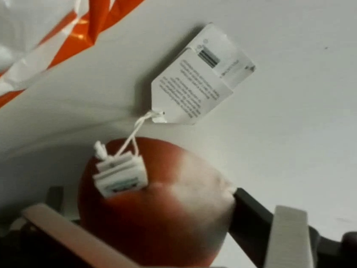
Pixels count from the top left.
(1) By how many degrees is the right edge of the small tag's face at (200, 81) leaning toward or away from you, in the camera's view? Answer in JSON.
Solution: {"direction": "away", "degrees": 5}
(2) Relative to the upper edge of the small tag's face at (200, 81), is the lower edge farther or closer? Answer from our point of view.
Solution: Farther
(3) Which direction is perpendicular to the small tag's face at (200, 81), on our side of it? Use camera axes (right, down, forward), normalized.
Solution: (0.02, 0.39, -0.92)
